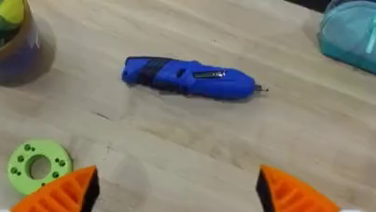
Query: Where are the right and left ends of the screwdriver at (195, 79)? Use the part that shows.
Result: (267, 91) and (123, 67)
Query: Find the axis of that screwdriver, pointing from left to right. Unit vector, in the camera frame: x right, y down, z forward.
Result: (0.99, 0.17, 0.00)
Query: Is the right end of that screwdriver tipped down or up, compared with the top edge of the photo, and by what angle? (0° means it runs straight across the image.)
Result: down by 9°
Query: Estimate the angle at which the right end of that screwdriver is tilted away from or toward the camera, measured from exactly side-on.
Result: 0°
